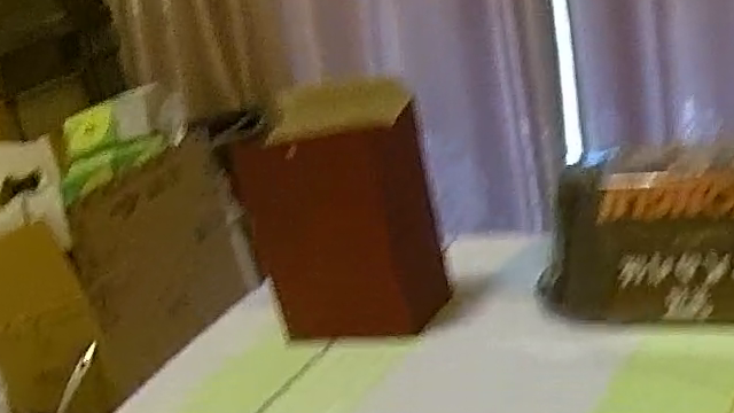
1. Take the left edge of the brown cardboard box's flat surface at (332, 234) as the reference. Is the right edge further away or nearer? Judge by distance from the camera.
nearer
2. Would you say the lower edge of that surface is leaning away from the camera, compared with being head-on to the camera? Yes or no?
yes
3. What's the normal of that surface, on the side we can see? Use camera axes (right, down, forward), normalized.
(-0.43, 0.38, -0.82)
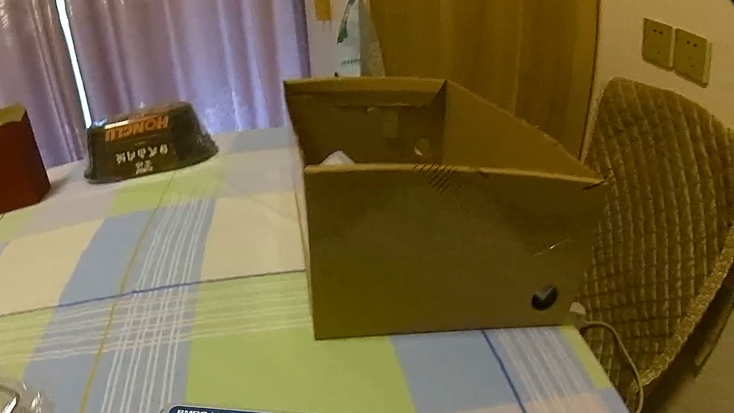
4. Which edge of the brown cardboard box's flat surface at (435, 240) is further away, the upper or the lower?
lower
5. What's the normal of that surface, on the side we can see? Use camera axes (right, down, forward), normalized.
(0.18, 0.43, -0.89)
